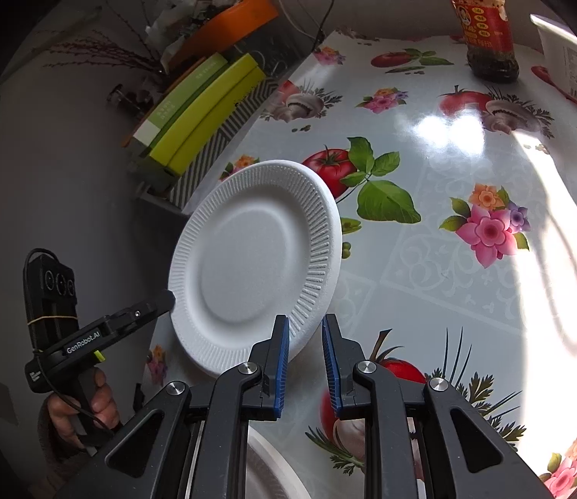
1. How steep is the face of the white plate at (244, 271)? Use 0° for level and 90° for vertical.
6°
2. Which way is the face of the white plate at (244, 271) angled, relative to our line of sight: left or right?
Left
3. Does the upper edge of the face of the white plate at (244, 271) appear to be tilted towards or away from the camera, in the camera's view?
Away
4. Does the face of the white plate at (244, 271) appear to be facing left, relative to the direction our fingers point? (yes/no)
Yes
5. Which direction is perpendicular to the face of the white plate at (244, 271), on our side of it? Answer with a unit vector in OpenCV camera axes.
(-0.54, -0.33, -0.77)
